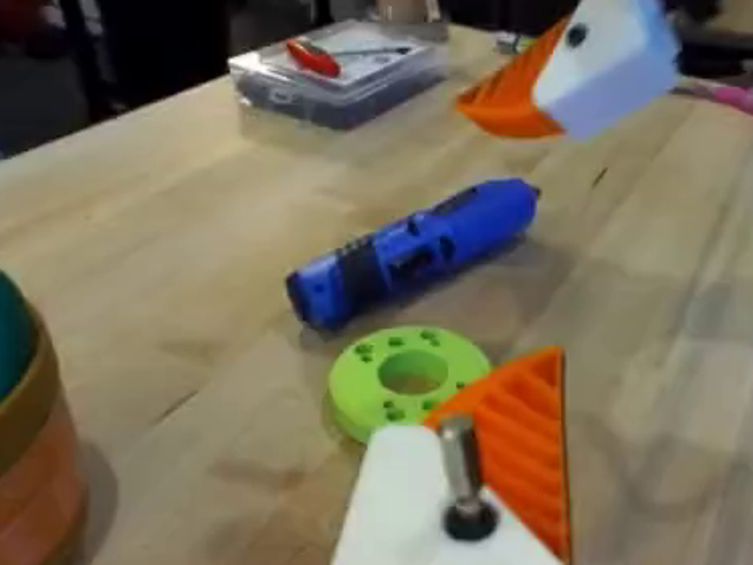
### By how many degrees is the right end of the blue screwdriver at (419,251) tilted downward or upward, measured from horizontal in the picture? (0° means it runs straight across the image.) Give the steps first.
Ends: right (539,194); left (294,310)
Result: 25 degrees up

